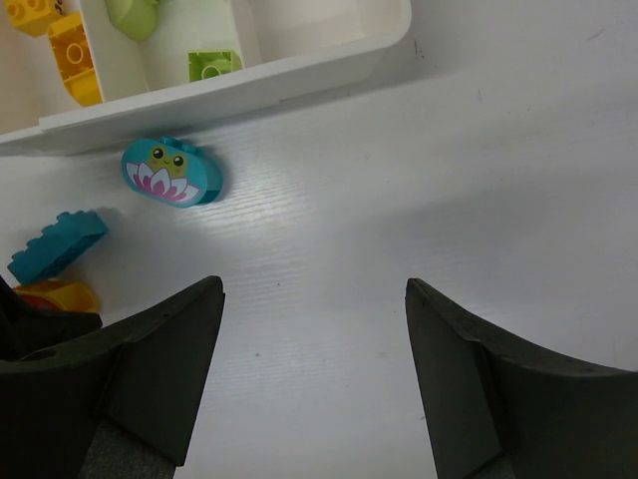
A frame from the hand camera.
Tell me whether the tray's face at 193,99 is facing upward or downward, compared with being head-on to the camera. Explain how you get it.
Normal (right, down, forward): [0.22, 0.96, 0.18]
Result: downward

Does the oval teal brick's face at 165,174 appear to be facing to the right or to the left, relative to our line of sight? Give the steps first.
Normal (right, down, forward): [-0.07, 0.13, -0.99]
Result: to the left

